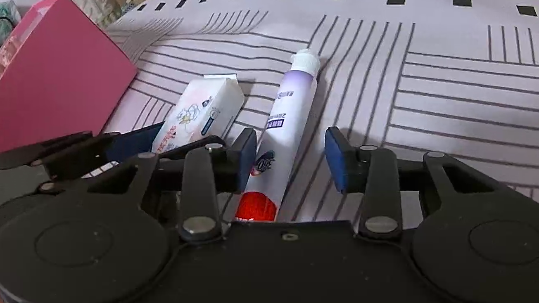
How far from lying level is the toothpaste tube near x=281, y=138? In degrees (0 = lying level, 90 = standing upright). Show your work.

Ends: upper x=309, y=49; lower x=253, y=225
Axis, lower to upper (right, down, forward): [0.30, -0.89, 0.35]
Up: [-0.37, -0.48, -0.80]
Result: 2 degrees

